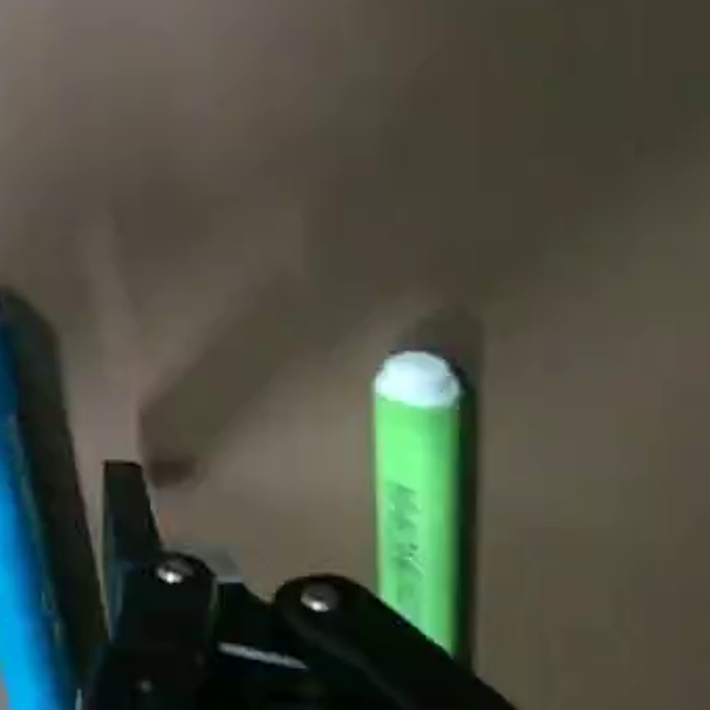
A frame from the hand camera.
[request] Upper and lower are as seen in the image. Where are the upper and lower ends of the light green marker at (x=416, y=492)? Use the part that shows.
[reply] (x=410, y=351) and (x=422, y=647)
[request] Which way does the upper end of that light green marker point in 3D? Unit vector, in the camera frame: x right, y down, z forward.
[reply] x=-0.03, y=-0.88, z=-0.47
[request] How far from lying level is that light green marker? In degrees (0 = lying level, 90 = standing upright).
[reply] 1 degree
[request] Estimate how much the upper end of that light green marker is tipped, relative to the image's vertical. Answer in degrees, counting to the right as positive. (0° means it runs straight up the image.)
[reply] -2
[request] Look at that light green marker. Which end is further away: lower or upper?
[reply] the lower end
